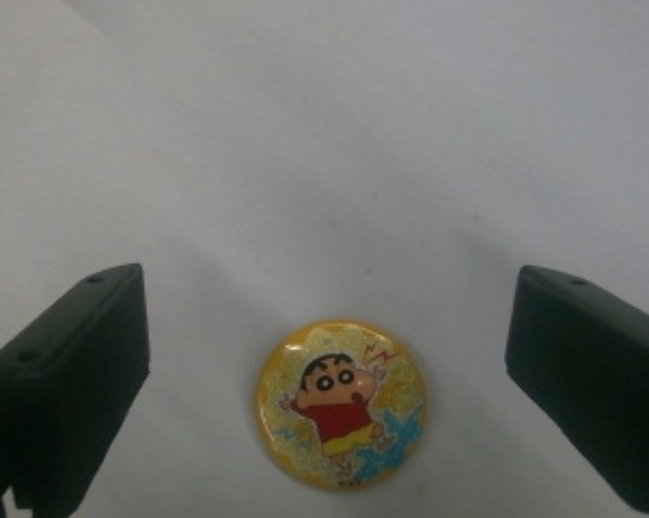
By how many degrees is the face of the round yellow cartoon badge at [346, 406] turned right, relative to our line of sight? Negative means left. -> 8
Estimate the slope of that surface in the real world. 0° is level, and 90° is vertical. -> 8°
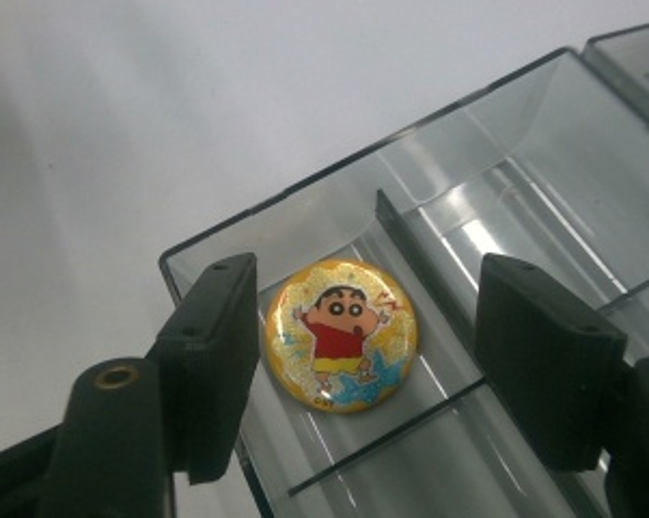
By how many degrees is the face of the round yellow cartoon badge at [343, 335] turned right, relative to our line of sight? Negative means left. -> -5
